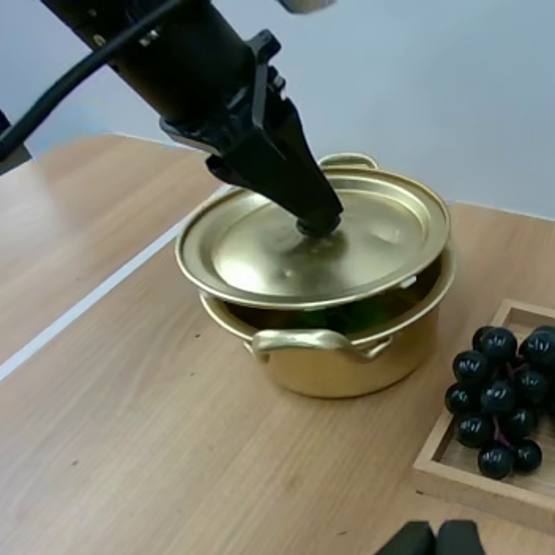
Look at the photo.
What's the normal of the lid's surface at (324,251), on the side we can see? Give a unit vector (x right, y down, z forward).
(-0.19, -0.80, -0.58)
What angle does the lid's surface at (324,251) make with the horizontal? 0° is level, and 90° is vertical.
2°
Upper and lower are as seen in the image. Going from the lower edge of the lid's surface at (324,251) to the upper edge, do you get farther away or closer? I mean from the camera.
farther away
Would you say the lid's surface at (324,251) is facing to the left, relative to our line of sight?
yes
